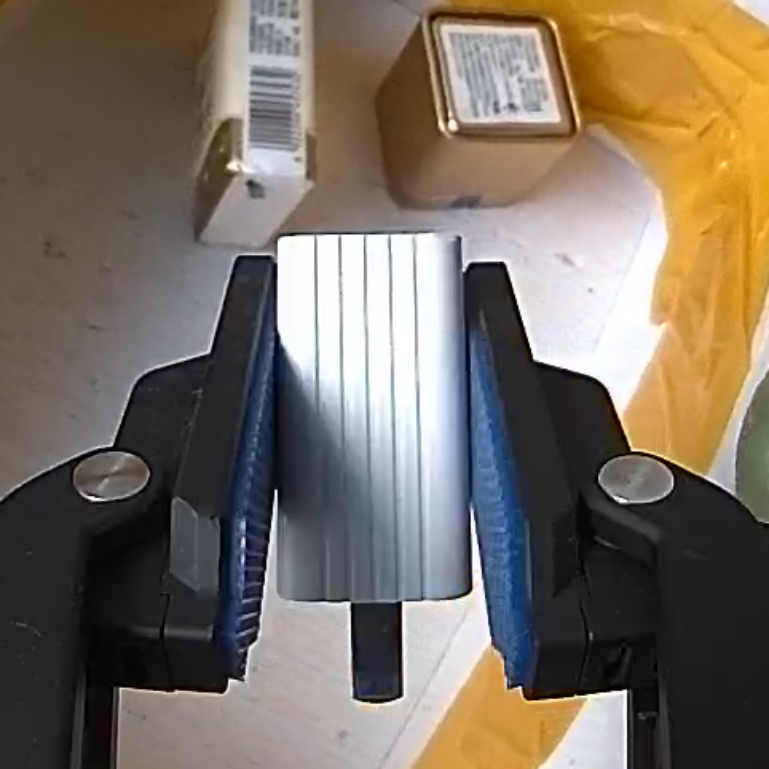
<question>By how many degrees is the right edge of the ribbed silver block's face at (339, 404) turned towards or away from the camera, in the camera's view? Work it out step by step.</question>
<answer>Normal (right, down, forward): x=-0.03, y=0.07, z=-1.00
Result: Towards the camera by 5°</answer>
